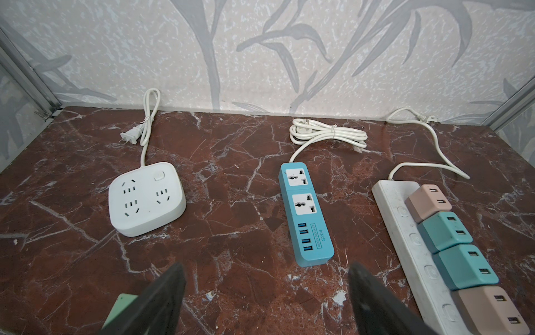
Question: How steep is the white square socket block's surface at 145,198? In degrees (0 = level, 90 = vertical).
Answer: 1 degree.

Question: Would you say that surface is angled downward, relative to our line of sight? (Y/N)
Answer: N

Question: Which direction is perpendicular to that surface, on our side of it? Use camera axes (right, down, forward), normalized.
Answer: x=0.10, y=-0.61, z=-0.78

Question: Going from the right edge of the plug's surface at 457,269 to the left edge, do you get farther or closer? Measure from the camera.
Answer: Farther.

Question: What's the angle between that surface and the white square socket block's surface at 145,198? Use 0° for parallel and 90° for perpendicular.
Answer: 89 degrees.

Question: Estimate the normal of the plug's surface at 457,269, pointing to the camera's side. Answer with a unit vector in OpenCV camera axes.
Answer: x=-0.99, y=-0.09, z=-0.07

